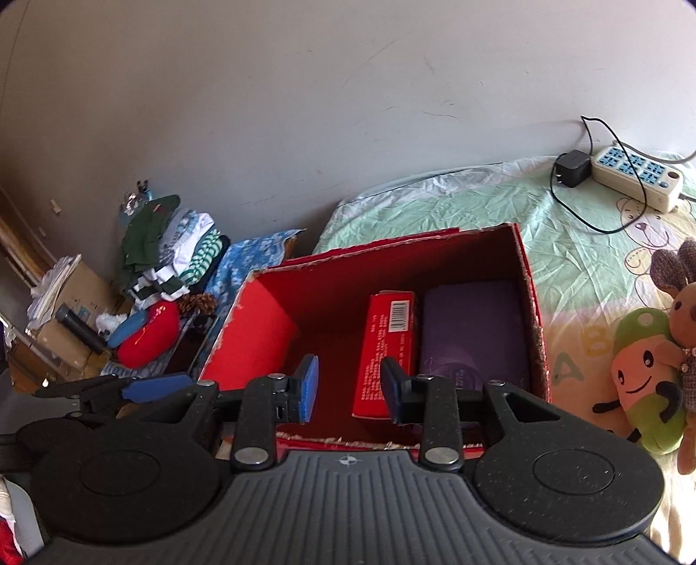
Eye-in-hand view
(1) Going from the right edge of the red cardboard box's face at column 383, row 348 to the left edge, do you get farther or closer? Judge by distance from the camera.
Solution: farther
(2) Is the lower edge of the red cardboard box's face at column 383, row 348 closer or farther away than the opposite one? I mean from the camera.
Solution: closer
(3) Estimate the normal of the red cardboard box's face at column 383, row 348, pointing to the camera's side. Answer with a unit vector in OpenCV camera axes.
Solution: x=-0.33, y=-0.68, z=-0.66
